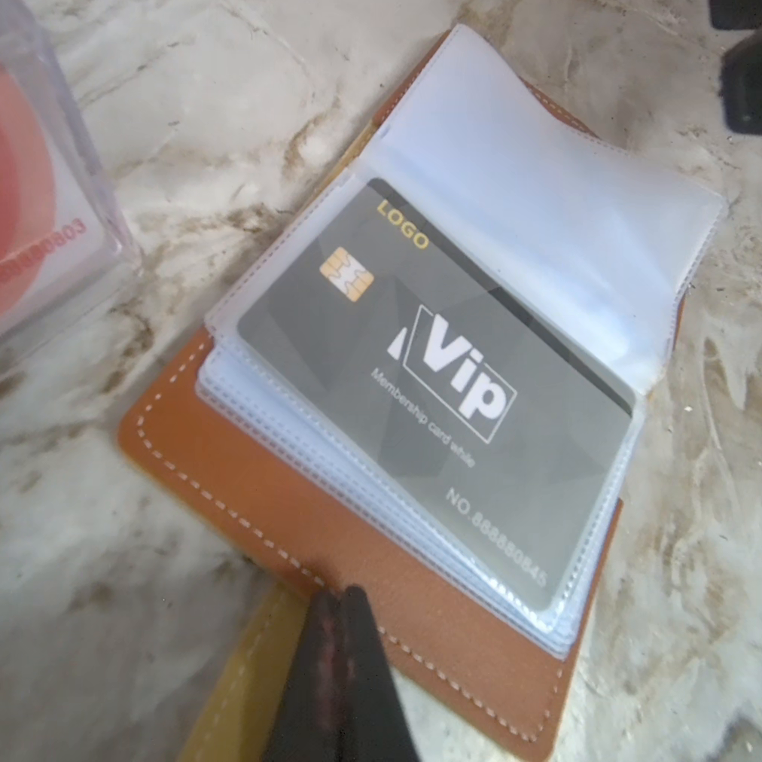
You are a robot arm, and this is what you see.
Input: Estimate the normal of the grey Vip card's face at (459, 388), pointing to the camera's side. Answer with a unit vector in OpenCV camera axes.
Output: [0.32, -0.25, -0.91]
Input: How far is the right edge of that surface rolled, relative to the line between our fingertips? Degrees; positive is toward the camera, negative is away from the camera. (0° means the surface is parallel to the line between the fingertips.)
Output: -14
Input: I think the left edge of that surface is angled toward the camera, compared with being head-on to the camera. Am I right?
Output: yes
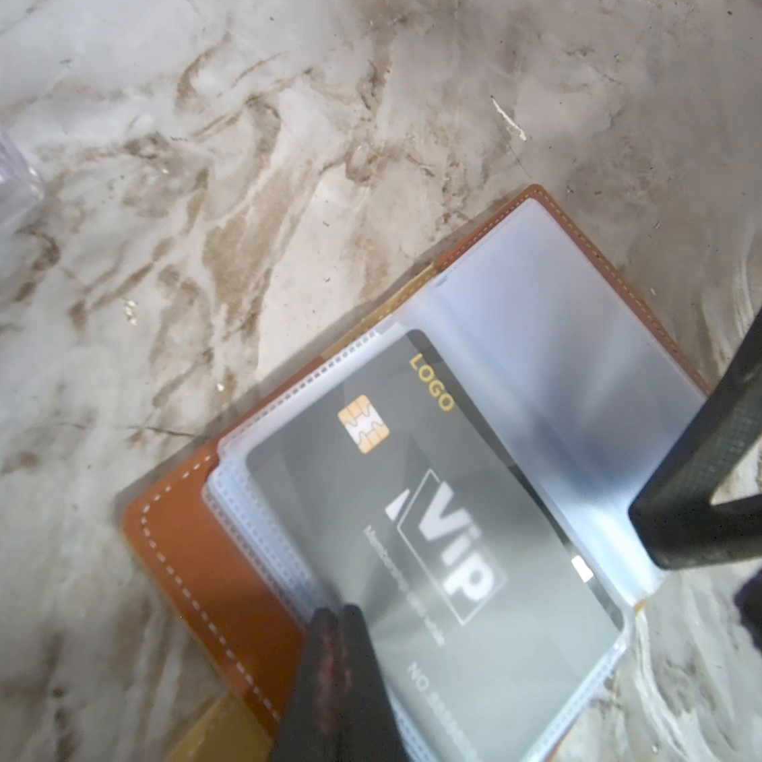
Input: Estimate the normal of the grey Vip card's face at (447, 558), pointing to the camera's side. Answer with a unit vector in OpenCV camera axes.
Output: [0.29, -0.24, -0.93]
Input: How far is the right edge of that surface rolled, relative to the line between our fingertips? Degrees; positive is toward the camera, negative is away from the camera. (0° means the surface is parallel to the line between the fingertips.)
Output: -11
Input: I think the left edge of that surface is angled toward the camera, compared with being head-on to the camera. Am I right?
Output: yes
